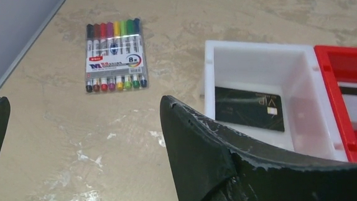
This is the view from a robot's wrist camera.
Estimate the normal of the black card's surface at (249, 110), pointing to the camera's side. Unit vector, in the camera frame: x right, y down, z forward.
x=0.04, y=-0.45, z=-0.89

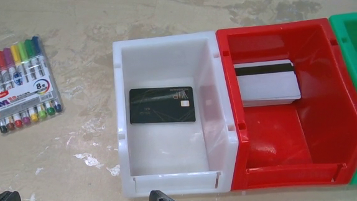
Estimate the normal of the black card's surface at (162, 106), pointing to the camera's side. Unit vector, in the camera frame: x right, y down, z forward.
x=0.12, y=-0.45, z=-0.88

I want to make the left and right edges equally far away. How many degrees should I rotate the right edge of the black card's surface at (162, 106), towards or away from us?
turn it towards us by 5°

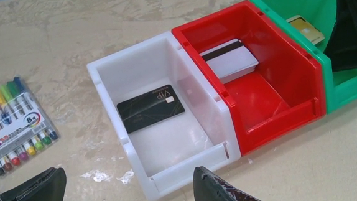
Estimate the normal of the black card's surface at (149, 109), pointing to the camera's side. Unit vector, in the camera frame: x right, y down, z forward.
x=-0.01, y=-0.55, z=-0.84

